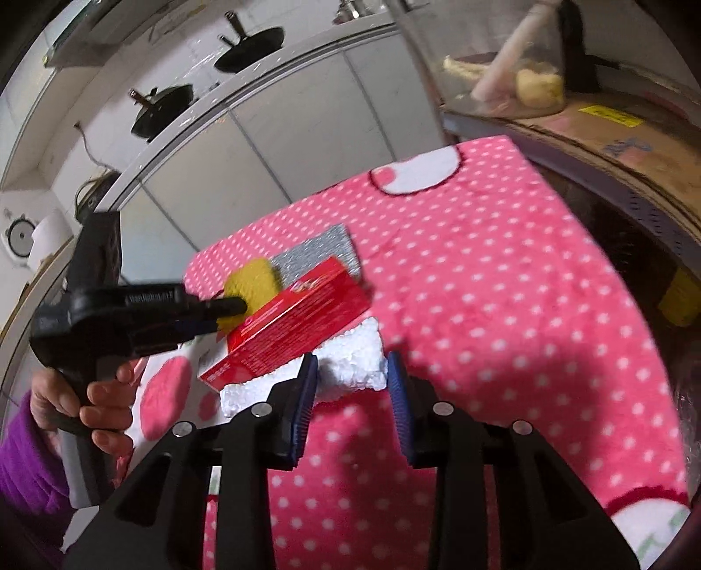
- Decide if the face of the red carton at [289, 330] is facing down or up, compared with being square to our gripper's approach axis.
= down
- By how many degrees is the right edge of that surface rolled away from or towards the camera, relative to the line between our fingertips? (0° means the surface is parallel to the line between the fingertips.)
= away by 22 degrees
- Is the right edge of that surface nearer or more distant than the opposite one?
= more distant
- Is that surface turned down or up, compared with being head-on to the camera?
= down
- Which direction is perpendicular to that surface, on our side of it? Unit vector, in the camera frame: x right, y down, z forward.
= (0.38, 0.39, -0.84)
